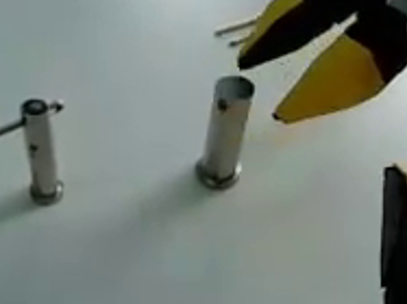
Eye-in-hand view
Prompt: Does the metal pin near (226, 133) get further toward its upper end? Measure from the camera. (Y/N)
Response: N

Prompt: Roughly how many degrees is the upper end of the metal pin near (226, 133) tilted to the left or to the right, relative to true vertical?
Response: left by 1 deg

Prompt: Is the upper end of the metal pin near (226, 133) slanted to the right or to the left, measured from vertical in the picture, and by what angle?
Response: right by 11 deg

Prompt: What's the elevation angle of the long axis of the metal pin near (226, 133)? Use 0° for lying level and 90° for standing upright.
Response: 87 deg

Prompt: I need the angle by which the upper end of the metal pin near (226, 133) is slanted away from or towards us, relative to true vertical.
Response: away by 2 deg

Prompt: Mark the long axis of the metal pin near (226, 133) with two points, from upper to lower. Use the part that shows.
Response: (236, 76) and (214, 189)

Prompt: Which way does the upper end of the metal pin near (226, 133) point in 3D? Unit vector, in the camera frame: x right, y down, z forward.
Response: (0.11, -0.71, -0.70)

